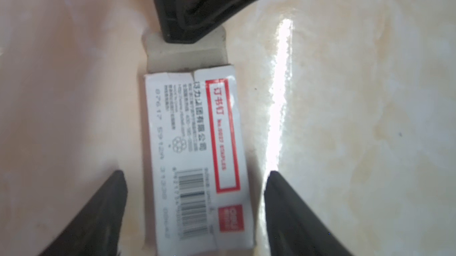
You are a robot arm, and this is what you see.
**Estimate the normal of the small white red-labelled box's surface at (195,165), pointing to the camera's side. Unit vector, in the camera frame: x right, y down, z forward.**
(0.20, 0.16, -0.97)

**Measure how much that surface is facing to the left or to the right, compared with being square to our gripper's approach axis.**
Right by 3°

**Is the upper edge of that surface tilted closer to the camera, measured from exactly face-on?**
Yes

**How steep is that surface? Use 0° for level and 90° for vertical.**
1°

